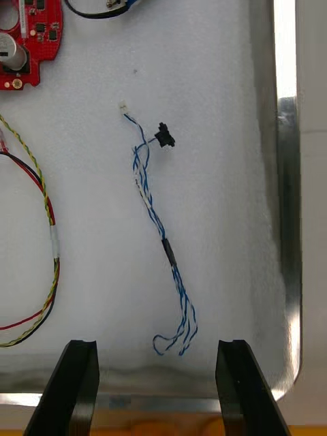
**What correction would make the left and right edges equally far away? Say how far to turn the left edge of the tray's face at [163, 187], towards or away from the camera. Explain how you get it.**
Normal (right, down, forward): [-0.10, 0.14, -0.99]
Result: Turn it 5° towards the camera

